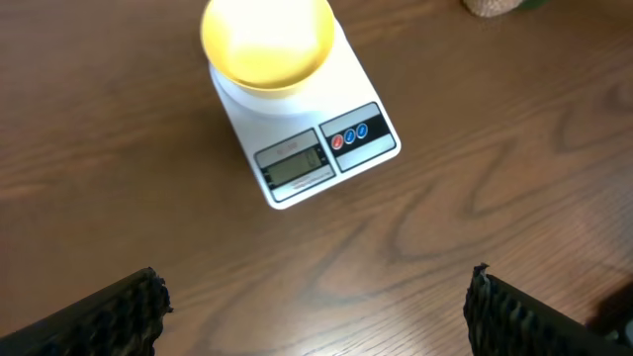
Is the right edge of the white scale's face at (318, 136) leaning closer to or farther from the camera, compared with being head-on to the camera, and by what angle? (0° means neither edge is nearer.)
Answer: 7 deg farther
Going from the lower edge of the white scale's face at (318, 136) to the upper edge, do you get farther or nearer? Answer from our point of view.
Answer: Farther
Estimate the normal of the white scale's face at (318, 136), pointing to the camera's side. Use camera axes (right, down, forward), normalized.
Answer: (0.10, -0.12, -0.99)
